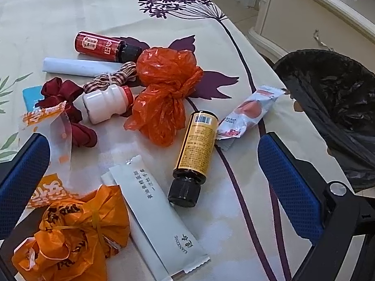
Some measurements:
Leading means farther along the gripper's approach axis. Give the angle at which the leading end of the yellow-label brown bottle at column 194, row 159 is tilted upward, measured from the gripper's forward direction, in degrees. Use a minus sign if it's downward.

32

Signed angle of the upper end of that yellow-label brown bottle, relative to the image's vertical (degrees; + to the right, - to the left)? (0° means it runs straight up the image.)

16

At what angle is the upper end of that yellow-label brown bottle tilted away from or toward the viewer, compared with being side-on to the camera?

away by 24°

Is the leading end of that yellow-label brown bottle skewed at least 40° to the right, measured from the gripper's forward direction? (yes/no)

no

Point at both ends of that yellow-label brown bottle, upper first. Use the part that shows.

column 207, row 111 and column 179, row 207

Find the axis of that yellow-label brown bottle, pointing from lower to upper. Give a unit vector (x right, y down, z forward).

(0.26, -0.86, 0.45)

